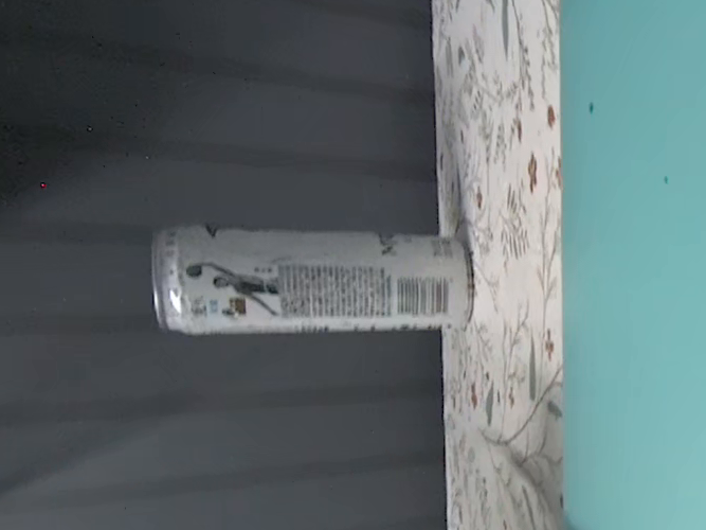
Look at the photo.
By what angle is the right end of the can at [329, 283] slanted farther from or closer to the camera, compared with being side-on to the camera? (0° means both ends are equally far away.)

farther by 1 degree

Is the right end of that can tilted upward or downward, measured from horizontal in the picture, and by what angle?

down by 1 degree

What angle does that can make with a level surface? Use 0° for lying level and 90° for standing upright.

89 degrees

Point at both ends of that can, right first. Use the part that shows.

[472, 285] and [153, 280]

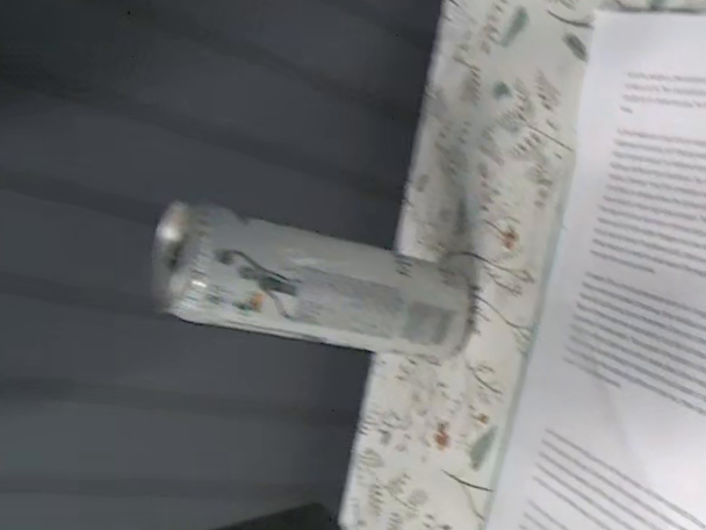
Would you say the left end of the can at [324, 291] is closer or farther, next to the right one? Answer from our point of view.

closer

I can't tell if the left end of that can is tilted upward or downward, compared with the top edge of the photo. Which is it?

up

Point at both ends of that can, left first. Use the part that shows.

[151, 253] and [469, 322]

